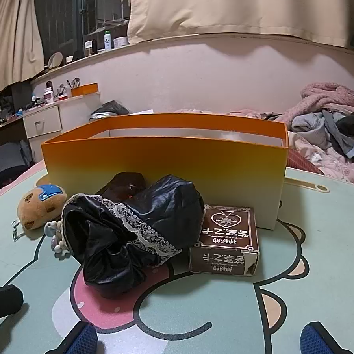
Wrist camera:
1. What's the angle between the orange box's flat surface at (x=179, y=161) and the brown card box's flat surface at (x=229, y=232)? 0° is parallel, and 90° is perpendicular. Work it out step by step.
Normal (right, down, forward): [-0.37, 0.39, -0.84]
Other normal: [-0.04, -0.92, -0.38]
Result: 89°
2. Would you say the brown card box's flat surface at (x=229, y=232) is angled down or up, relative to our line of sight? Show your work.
Normal (right, down, forward): [-0.04, -0.92, -0.38]
Result: up
